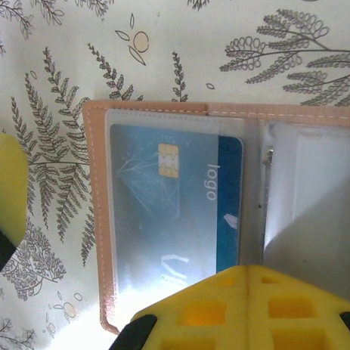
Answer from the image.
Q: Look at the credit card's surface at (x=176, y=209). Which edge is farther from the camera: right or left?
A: the left edge
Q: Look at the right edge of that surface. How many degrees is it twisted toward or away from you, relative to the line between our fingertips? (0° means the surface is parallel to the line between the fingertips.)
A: 27 degrees toward me
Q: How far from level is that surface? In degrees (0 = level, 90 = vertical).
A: 1 degree
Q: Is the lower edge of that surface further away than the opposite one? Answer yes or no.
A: yes
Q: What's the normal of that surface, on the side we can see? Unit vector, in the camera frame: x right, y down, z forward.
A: (-0.63, 0.20, -0.75)
